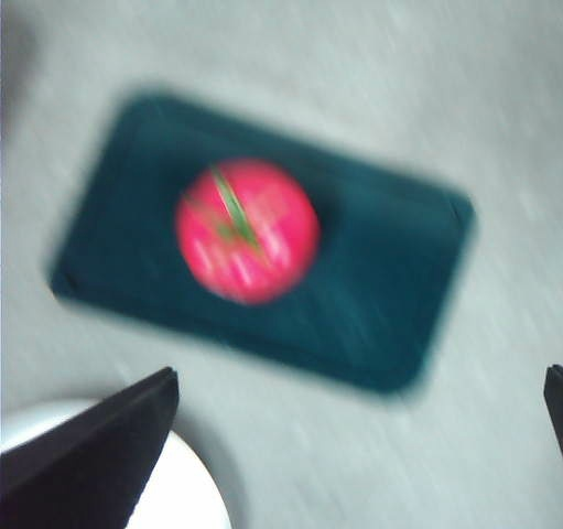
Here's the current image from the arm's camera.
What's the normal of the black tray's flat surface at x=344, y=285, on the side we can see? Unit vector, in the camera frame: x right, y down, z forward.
(-0.07, -0.07, -1.00)
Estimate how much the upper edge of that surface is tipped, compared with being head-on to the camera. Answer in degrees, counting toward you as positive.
-2
